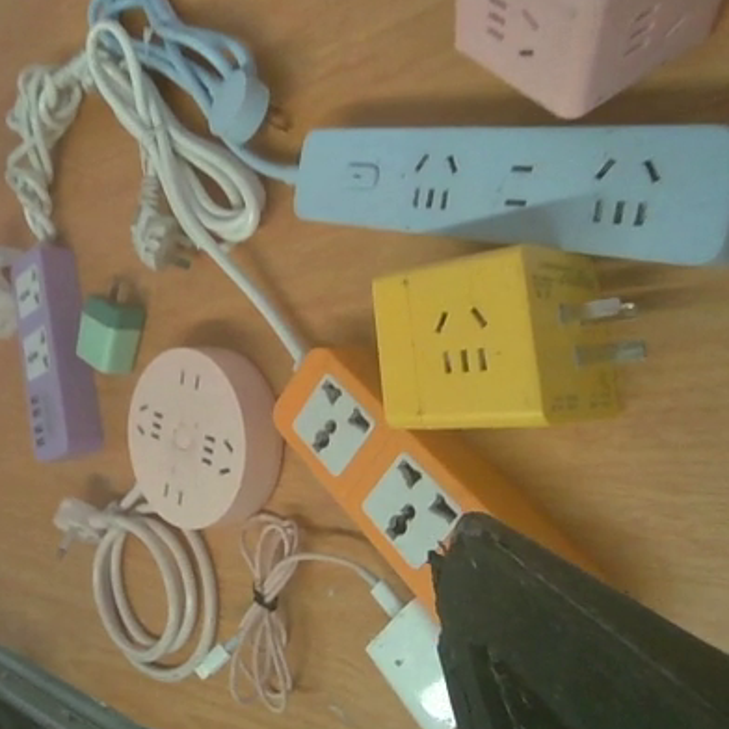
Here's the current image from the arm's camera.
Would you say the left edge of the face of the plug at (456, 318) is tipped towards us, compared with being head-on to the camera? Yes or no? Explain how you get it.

Normal (right, down, forward): (-0.59, 0.00, -0.81)
Result: No.

